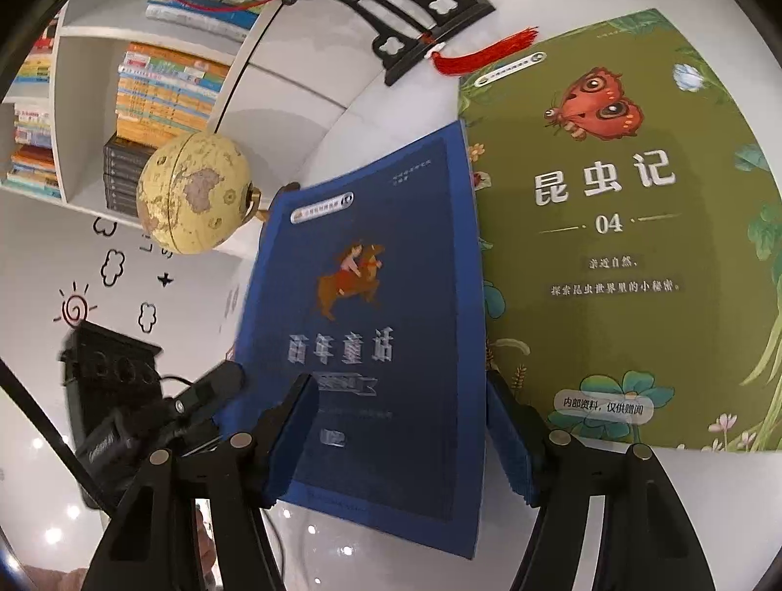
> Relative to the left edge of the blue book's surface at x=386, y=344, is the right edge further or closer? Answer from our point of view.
closer
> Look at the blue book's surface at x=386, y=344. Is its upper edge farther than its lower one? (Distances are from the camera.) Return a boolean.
true
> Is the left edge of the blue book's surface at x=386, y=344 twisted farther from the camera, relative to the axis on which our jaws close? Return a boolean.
true
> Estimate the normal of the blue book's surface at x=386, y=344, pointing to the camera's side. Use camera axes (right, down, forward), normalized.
[-0.54, -0.33, -0.78]
